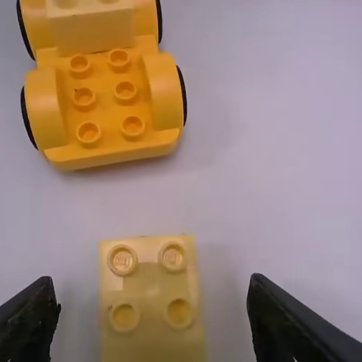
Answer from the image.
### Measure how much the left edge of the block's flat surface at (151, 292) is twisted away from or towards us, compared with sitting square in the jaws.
Towards us by 5 degrees.

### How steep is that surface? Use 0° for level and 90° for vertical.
4 degrees.

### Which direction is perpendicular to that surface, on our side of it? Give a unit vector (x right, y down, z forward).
(0.17, -0.33, -0.93)

